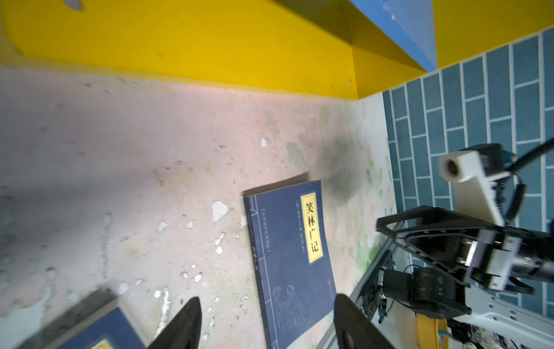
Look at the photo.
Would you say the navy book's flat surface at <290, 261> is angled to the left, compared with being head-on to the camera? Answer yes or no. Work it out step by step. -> Normal (right, down, forward): x=0.66, y=-0.11, z=-0.74
Result: No
